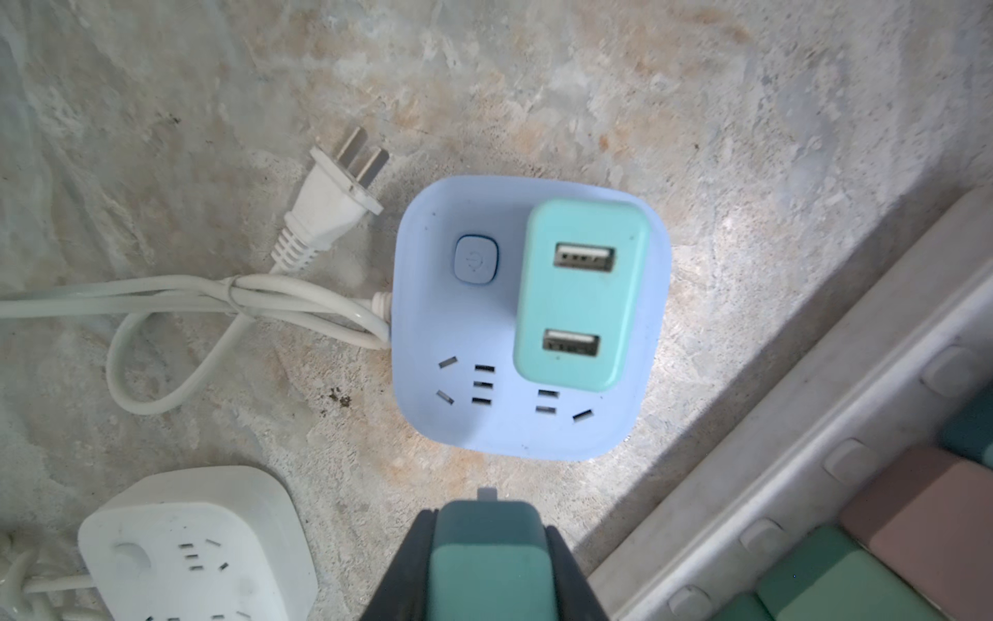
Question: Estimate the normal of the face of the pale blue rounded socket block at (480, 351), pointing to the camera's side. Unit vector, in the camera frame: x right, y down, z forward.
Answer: [-0.03, 0.22, -0.98]

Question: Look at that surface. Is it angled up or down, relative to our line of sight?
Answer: down

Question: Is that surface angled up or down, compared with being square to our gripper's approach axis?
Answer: up

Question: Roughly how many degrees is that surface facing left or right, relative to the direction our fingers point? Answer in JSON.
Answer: {"direction": "left", "degrees": 5}

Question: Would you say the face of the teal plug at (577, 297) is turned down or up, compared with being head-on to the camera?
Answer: down

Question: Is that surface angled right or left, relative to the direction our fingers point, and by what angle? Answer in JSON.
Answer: {"direction": "left", "degrees": 11}

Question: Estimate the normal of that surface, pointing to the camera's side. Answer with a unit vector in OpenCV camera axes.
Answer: [-0.12, 0.22, -0.97]

